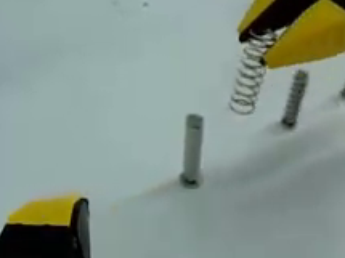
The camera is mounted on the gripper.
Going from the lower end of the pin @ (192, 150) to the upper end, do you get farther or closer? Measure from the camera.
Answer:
closer
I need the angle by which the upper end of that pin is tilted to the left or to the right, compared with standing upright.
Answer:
0°
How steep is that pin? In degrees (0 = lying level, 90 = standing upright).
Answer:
90°
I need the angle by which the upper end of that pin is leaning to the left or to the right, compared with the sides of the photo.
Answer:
to the right by 3°
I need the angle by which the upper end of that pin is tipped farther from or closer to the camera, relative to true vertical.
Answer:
0°
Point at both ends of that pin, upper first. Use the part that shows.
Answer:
(195, 114) and (191, 187)
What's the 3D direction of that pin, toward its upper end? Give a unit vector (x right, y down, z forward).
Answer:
x=0.03, y=-0.77, z=-0.63
